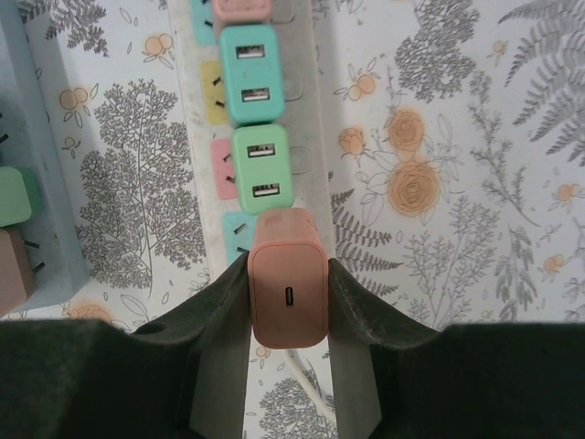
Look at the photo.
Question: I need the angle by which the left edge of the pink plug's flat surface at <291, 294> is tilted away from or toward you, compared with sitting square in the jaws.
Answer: toward by 4 deg

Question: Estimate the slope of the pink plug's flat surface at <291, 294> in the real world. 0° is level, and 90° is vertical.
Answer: 7 deg

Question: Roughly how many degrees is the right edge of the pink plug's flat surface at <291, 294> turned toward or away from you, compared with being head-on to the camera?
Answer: away by 4 deg

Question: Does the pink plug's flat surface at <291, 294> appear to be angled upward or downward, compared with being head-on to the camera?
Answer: down

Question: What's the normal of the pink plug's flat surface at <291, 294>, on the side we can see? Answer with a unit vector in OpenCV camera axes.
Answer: [0.06, 0.20, -0.98]

